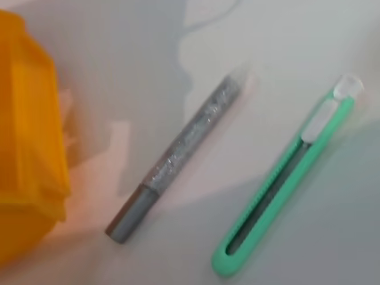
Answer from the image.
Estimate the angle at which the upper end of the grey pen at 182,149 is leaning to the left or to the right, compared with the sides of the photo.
38° to the right
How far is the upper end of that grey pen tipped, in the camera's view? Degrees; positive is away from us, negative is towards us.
6
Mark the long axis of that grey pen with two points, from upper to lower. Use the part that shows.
246,68 and 111,238
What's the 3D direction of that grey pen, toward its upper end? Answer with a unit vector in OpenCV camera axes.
x=0.61, y=-0.78, z=0.12
